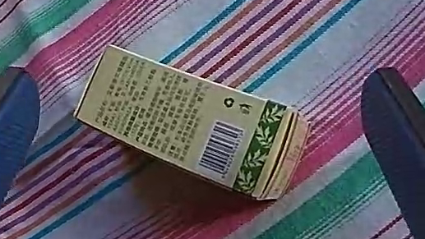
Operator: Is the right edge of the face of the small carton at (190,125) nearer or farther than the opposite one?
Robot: Nearer
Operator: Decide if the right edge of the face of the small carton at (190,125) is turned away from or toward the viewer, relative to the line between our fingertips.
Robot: Toward
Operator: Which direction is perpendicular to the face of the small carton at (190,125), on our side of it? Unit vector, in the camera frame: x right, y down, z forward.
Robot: (-0.31, -0.15, -0.94)
